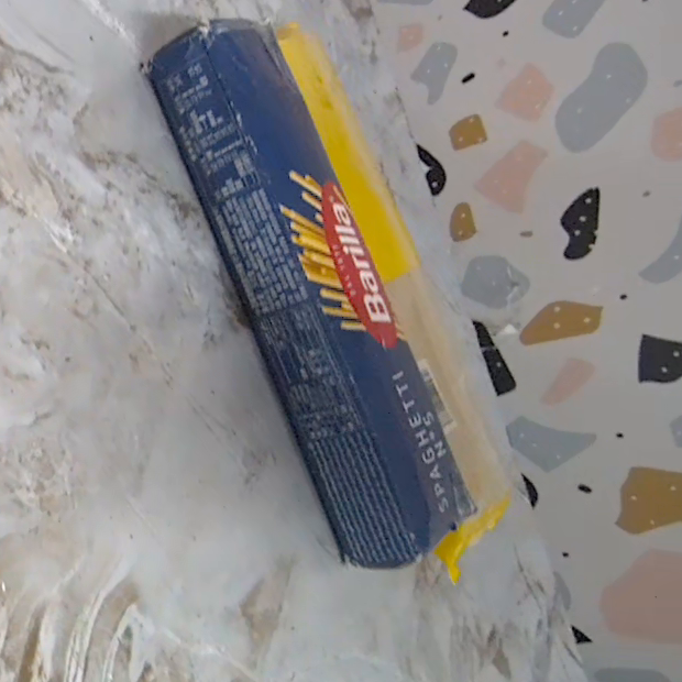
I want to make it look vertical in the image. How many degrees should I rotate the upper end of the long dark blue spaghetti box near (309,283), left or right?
Turn it 22° right.

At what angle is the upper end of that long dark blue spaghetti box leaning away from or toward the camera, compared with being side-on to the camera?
4° toward.

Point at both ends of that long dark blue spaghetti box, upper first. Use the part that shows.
(202,23) and (424,562)

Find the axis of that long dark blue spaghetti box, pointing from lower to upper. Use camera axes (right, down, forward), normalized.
x=-0.34, y=-0.93, z=-0.13

